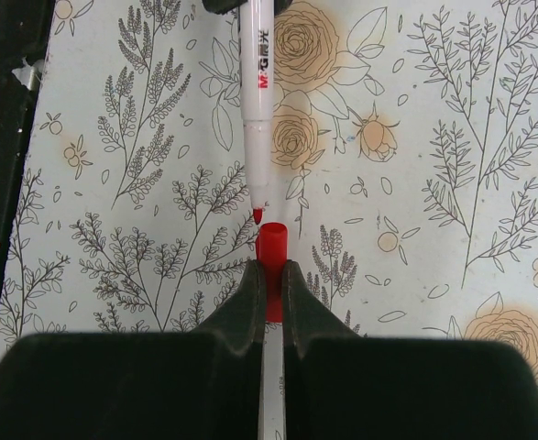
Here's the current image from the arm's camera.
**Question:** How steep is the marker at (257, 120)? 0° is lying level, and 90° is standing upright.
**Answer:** 25°

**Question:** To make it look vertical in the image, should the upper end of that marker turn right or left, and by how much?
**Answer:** turn it 1° right

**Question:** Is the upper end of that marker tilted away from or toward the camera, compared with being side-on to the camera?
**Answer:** toward

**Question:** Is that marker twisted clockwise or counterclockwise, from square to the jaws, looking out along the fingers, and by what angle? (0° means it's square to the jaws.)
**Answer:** 0°

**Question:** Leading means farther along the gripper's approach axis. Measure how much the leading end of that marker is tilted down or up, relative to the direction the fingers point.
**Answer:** 67° up

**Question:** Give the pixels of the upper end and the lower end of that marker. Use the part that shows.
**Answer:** (255, 0) and (260, 224)

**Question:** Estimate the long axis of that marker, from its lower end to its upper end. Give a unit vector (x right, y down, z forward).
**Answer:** [-0.01, -0.90, -0.44]

